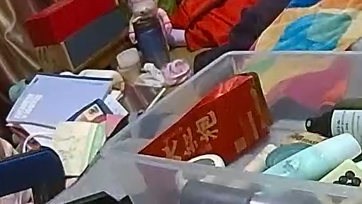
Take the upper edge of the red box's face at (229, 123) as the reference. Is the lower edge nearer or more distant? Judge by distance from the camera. More distant
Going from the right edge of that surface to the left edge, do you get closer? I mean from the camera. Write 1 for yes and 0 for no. 1
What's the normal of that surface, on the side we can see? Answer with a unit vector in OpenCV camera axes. [0.39, 0.09, -0.91]
